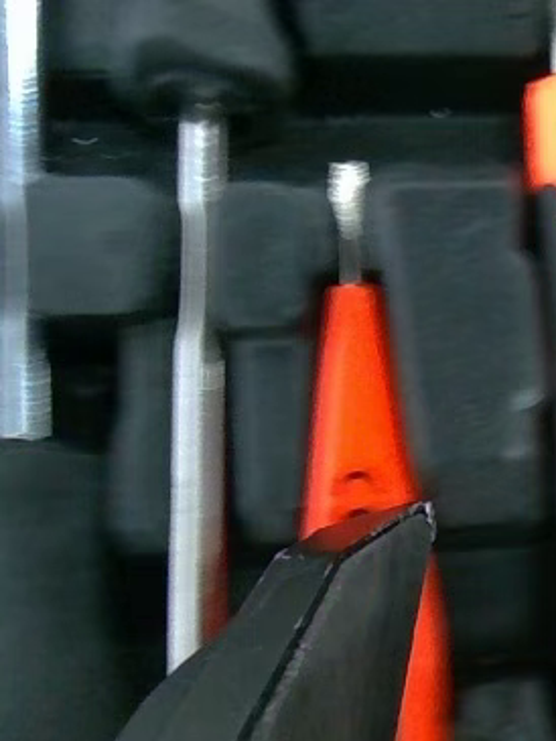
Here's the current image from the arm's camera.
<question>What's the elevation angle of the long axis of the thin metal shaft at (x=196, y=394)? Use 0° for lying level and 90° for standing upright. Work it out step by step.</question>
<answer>Ends: upper (x=197, y=104); lower (x=197, y=668)
Axis, lower to upper (right, down, forward): x=0.02, y=-0.96, z=0.27
Up: x=-0.32, y=-0.30, z=-0.90
Result: 3 degrees</answer>
